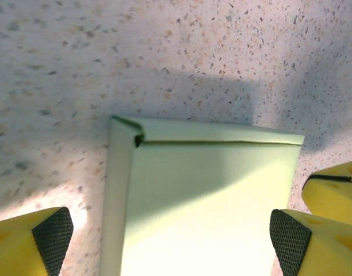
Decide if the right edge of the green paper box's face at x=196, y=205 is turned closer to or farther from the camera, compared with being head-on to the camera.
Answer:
farther
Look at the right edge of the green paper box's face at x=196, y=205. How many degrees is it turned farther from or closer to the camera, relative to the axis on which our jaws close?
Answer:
farther by 28 deg
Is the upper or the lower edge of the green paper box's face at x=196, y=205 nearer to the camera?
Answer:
upper
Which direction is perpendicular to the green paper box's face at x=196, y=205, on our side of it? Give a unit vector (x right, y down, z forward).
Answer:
[0.48, 0.26, -0.84]
